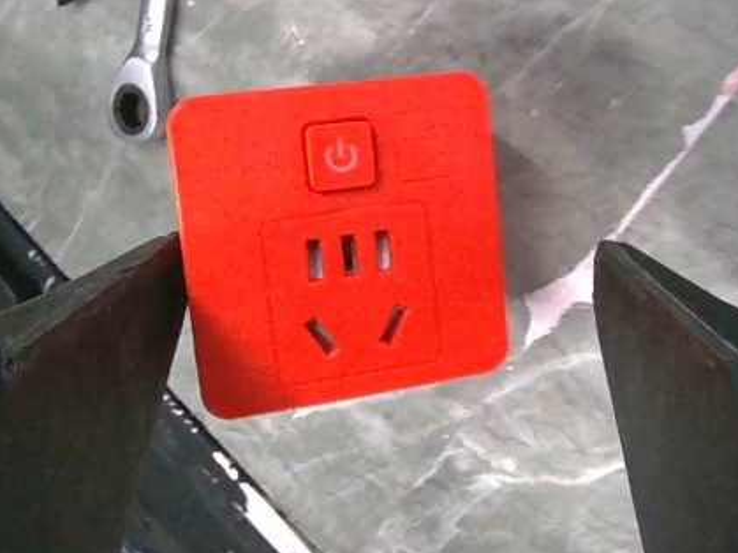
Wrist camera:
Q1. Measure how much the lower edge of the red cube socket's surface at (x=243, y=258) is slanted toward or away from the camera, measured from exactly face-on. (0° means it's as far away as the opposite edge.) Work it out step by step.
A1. Normal (right, down, forward): (0.18, 0.20, -0.96)
Result: 10 degrees away from the camera.

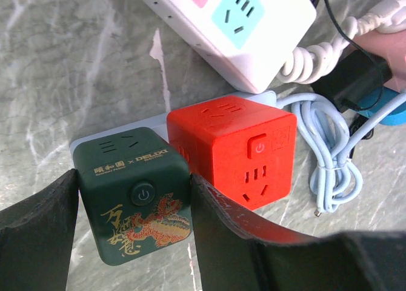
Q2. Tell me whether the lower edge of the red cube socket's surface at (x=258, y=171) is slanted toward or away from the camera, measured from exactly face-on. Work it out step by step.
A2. Normal (right, down, forward): (0.50, 0.34, -0.80)
Result: Away from the camera.

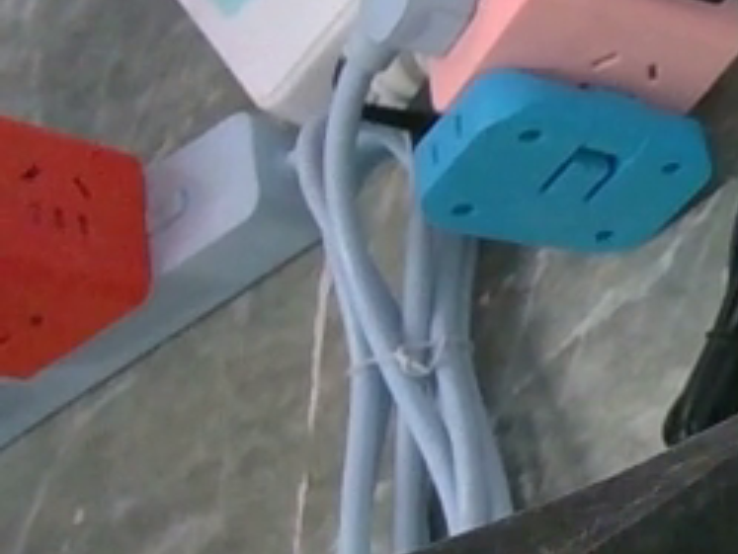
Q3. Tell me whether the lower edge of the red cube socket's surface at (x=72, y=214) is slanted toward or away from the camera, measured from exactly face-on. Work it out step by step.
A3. Normal (right, down, forward): (0.66, -0.43, -0.62)
Result: Toward the camera.

